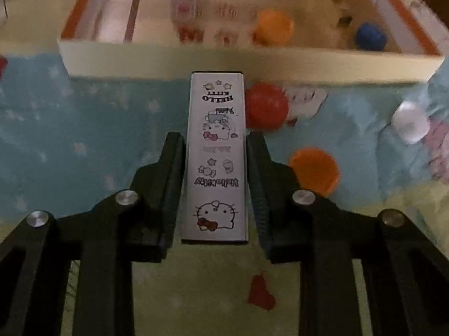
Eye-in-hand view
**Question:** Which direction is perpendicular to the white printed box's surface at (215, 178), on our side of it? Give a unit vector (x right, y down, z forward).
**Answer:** [0.05, -0.29, -0.96]

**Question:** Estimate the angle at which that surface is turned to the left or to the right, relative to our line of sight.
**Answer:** 1° to the right

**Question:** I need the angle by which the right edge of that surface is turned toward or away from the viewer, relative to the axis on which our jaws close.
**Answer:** 1° away from the viewer

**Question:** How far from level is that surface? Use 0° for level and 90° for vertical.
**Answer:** 9°

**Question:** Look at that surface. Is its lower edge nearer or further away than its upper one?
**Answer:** Nearer

